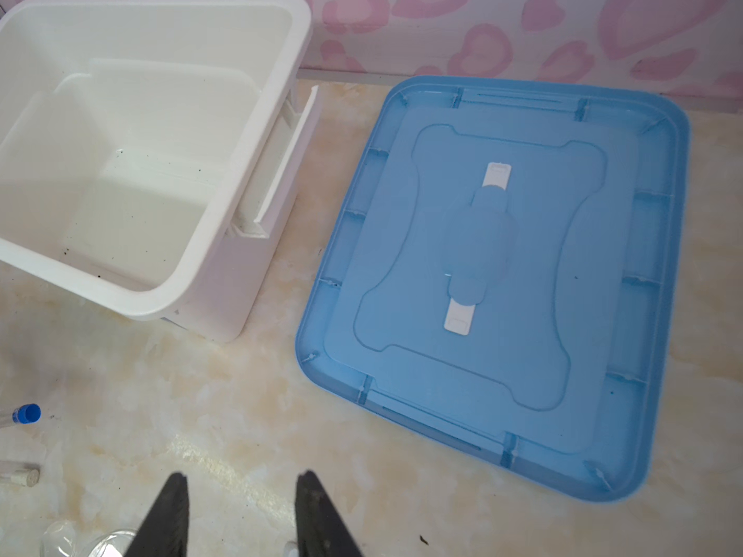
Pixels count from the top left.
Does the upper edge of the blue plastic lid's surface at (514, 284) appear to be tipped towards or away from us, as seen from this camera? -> away
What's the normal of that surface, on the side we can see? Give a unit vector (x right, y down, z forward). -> x=0.05, y=-0.40, z=-0.92
